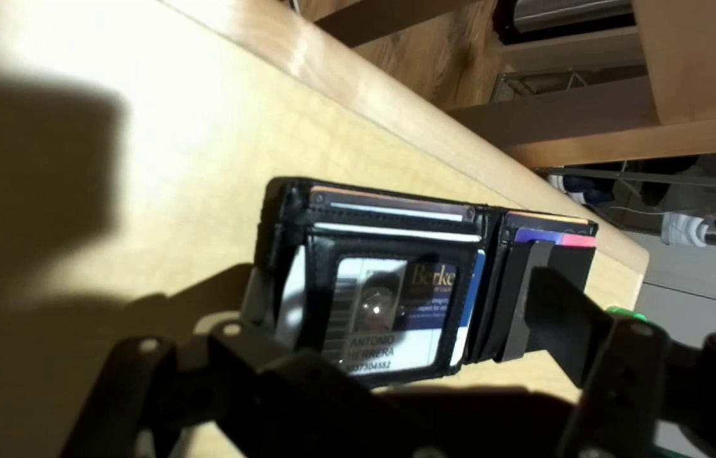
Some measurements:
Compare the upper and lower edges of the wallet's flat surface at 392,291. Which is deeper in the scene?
the lower edge
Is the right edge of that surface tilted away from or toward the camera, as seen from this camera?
away from the camera
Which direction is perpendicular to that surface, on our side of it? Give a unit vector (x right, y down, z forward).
x=0.61, y=0.19, z=-0.77
